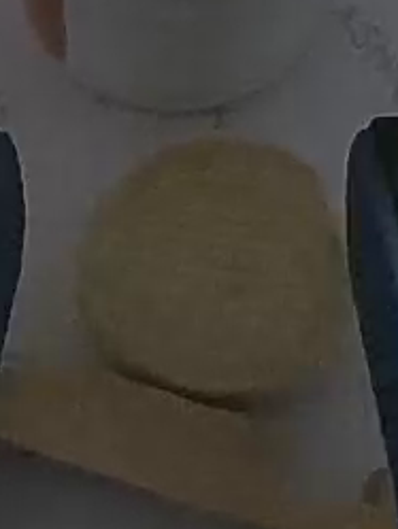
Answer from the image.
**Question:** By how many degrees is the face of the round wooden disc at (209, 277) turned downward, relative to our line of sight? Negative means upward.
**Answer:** -15

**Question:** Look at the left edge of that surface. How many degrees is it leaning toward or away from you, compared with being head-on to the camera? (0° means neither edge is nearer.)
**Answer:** 5 degrees toward.

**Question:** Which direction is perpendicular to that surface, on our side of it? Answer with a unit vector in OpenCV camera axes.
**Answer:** x=0.08, y=-0.27, z=-0.96

